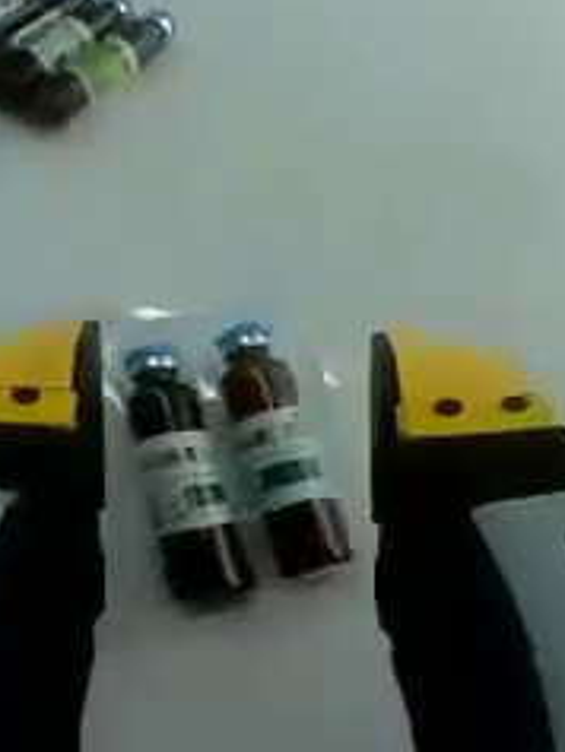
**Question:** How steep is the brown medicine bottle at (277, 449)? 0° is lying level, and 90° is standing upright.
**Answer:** 1°

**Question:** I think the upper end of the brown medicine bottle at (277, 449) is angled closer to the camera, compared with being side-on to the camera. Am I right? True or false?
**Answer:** False

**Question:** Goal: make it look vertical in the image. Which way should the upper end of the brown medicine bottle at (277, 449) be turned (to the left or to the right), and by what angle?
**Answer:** Turn it 19° right

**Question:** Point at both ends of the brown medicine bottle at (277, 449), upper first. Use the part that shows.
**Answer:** (236, 324) and (320, 570)

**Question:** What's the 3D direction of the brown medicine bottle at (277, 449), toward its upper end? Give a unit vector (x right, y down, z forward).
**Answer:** [-0.30, -0.90, 0.33]

